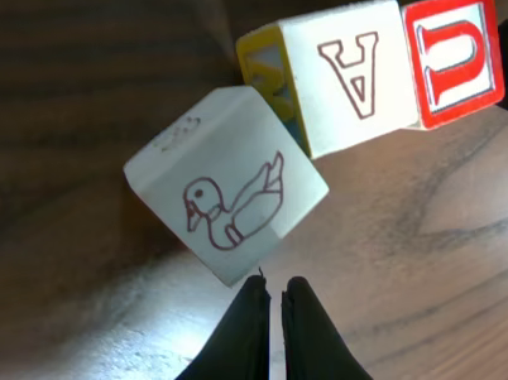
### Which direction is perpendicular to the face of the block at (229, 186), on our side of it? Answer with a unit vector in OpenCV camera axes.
x=0.27, y=0.15, z=-0.95

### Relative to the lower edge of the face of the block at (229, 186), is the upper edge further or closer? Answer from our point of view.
Closer.

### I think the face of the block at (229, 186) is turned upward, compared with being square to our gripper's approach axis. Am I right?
Yes.

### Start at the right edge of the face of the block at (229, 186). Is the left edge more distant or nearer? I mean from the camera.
Nearer.

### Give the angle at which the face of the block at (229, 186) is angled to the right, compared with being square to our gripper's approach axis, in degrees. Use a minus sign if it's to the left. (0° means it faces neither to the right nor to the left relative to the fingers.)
20

